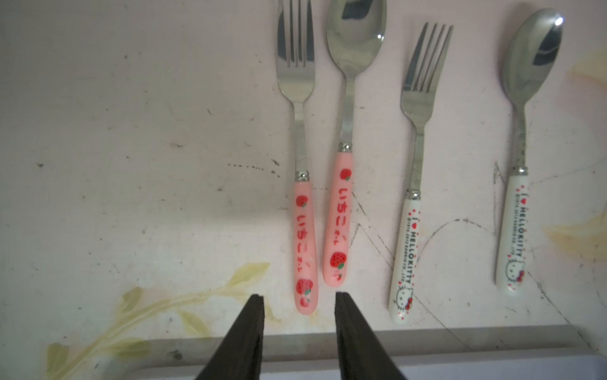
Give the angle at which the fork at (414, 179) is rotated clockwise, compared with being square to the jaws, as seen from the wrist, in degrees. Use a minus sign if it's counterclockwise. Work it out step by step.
Ends: upper (429, 21); lower (399, 324)
Axis, lower to upper (right, down, forward): x=0.10, y=-0.99, z=-0.03
Fingers: x=-0.01, y=-0.47, z=0.88
Result: 6
